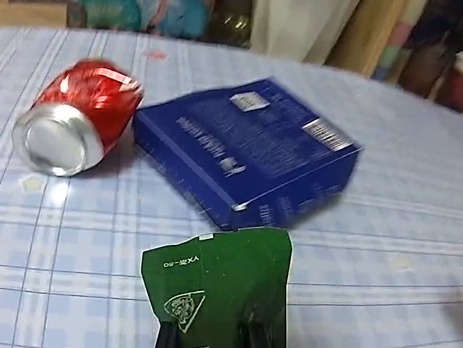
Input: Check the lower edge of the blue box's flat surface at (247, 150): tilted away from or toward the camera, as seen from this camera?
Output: toward
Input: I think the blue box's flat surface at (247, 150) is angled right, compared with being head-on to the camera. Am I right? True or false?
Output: true
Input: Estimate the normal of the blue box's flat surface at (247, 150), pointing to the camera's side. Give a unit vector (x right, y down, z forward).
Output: (0.27, -0.76, -0.60)
